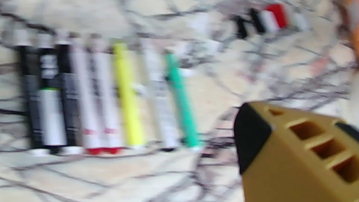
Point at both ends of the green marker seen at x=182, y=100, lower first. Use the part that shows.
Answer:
x=195, y=149 and x=167, y=50
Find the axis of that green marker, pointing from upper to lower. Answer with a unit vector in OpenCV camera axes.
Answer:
x=0.28, y=0.95, z=-0.15
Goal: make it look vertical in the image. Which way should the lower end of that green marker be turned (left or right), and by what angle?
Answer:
Turn it 16 deg left
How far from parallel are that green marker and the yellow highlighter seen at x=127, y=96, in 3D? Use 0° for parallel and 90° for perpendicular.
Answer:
3 deg
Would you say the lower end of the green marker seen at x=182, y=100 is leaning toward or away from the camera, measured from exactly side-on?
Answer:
Toward
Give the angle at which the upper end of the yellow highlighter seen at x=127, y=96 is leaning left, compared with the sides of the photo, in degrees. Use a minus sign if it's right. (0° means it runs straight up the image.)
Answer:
10
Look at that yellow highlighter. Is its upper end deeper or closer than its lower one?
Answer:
Deeper
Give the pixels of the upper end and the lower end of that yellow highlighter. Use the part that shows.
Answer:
x=118, y=42 and x=137, y=148
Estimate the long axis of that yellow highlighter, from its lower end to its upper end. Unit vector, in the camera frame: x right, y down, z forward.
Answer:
x=-0.23, y=-0.96, z=0.14
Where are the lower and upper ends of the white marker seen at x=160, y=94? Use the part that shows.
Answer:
x=173, y=150 and x=146, y=36
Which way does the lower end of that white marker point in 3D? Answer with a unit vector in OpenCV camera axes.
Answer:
x=0.26, y=0.96, z=-0.12
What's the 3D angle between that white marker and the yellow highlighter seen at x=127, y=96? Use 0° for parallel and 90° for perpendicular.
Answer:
2 deg
